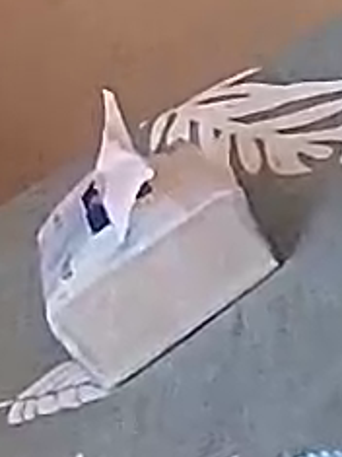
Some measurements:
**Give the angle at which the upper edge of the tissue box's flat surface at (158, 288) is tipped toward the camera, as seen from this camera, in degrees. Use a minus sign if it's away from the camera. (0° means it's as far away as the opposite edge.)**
15

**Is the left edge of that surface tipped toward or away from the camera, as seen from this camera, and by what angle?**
5 degrees toward.

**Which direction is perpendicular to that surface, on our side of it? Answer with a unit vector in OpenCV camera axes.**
(0.10, 0.21, -0.97)

